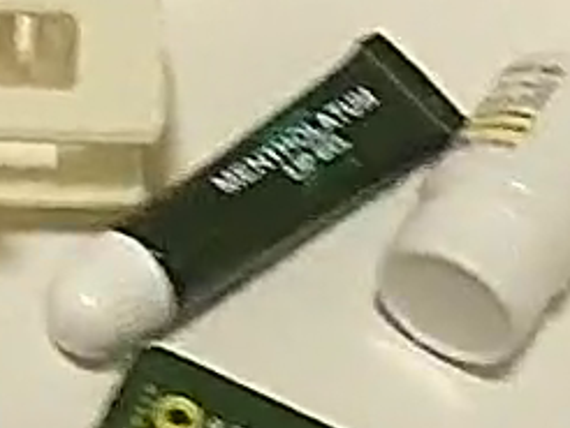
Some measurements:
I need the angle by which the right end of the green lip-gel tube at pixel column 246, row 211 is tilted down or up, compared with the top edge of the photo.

Up by 34°.

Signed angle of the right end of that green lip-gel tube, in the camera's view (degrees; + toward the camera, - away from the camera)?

-34

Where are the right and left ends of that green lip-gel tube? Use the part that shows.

column 440, row 81 and column 54, row 344

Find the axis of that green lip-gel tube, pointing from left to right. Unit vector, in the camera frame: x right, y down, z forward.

(0.68, -0.47, 0.56)

